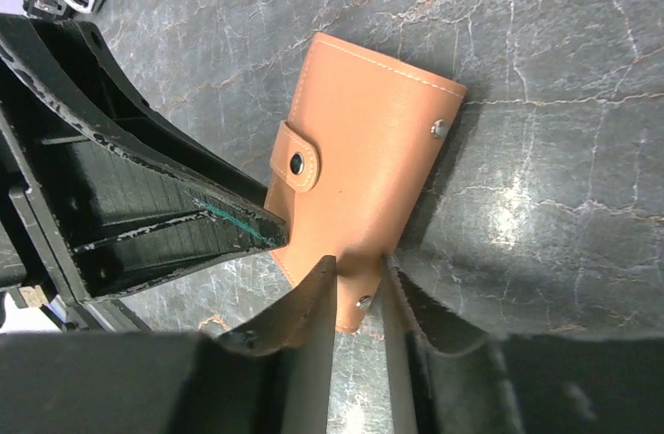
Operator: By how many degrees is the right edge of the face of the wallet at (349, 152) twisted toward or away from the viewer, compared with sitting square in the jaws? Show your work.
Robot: Normal (right, down, forward): [-0.74, 0.07, -0.67]
Line between the fingertips: [1.00, 0.00, -0.08]
Result: Toward the viewer by 43°.
